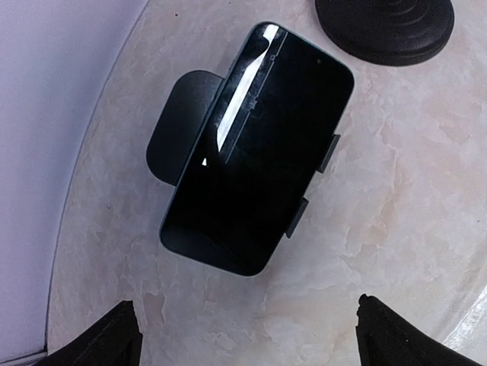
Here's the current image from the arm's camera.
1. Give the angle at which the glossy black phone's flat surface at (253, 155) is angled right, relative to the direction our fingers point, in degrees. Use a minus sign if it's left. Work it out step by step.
Normal (right, down, forward): (0.11, 0.24, -0.96)
Fingers: (0.00, -0.44, 0.90)
Result: 7
